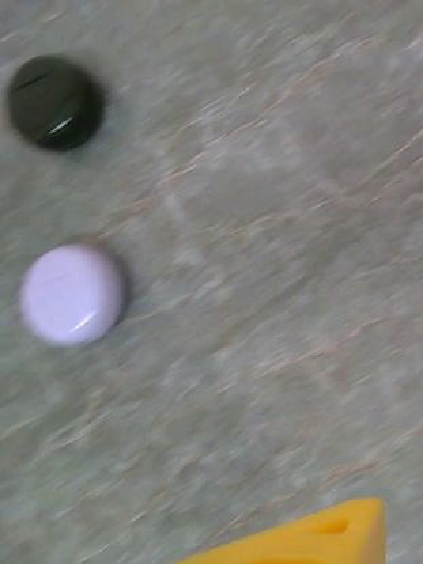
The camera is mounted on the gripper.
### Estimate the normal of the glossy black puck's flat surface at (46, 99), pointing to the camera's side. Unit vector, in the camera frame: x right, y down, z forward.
[-0.56, -0.13, -0.82]

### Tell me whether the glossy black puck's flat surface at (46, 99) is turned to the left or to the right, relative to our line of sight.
left

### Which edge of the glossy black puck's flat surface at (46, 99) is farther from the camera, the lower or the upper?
upper

